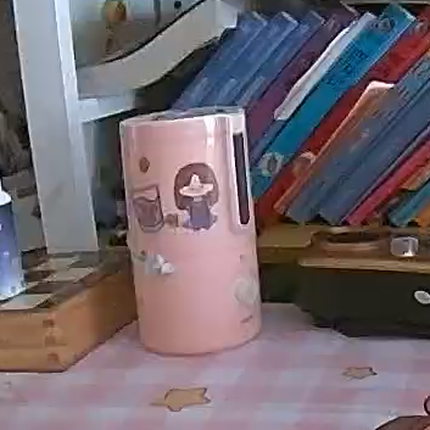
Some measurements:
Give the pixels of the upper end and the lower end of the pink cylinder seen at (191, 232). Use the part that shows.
(180, 110) and (203, 356)

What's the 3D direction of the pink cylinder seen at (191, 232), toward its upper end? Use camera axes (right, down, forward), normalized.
x=-0.09, y=-0.97, z=-0.20

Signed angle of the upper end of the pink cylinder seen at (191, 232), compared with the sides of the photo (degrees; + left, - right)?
5

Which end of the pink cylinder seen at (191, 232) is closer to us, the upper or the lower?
Upper.

